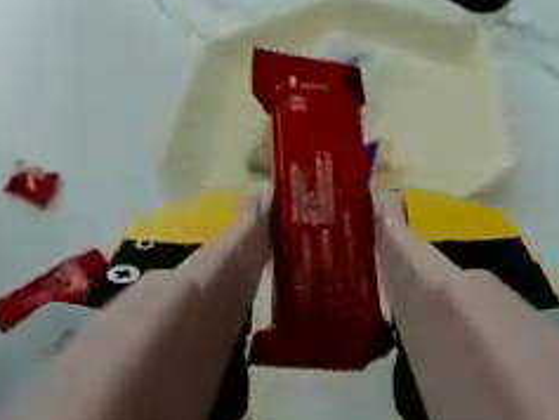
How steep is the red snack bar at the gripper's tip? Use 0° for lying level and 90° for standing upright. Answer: 12°.
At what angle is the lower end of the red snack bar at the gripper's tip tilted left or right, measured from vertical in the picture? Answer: Right by 3°.
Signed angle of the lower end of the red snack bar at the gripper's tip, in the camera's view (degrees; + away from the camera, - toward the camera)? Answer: -21
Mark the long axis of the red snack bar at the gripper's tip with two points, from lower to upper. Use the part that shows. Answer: (328, 371) and (311, 47)
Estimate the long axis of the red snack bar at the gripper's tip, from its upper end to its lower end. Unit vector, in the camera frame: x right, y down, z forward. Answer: [0.00, 0.94, -0.33]
